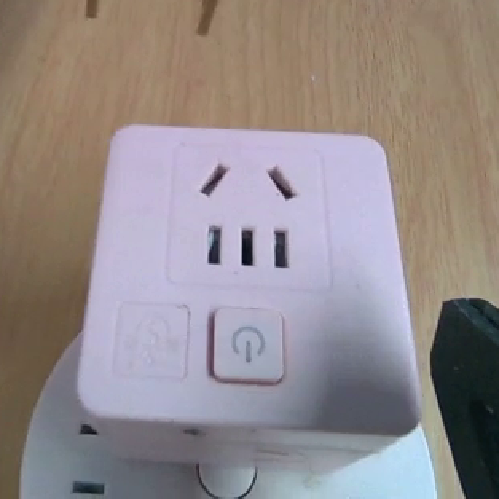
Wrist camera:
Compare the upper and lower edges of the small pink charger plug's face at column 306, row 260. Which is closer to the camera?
the lower edge
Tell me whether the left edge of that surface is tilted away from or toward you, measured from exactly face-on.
toward
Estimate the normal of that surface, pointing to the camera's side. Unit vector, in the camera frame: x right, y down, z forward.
[0.08, -0.37, -0.92]
